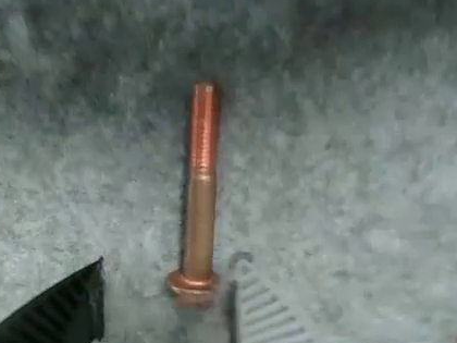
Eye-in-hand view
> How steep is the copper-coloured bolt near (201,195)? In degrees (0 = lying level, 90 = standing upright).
2°
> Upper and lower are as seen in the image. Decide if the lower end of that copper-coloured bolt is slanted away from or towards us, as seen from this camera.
Away
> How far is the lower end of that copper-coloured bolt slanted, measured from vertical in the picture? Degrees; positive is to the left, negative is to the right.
4
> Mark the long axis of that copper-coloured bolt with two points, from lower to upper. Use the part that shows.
(194,306) and (209,82)
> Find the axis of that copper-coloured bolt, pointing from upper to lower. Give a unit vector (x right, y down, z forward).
(-0.07, 0.98, 0.20)
